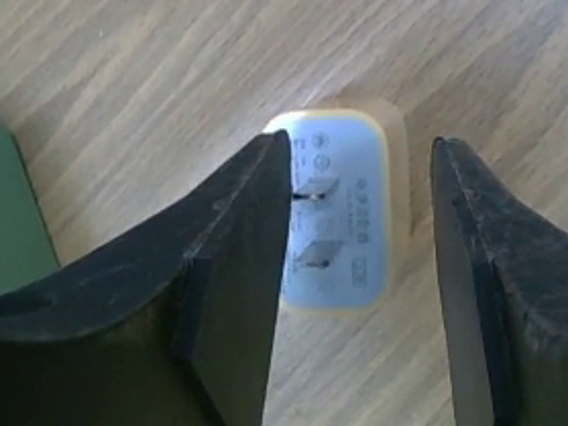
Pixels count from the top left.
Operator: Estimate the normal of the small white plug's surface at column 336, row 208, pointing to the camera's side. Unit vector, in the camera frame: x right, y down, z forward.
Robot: x=-0.16, y=0.28, z=-0.95
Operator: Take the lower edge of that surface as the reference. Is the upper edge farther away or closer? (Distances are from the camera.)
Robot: Closer
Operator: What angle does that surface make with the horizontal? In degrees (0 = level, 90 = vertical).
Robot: 7 deg
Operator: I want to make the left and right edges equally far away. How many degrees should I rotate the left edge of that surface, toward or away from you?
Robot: Turn it 6 deg toward me
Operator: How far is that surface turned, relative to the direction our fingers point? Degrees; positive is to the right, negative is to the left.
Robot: -2
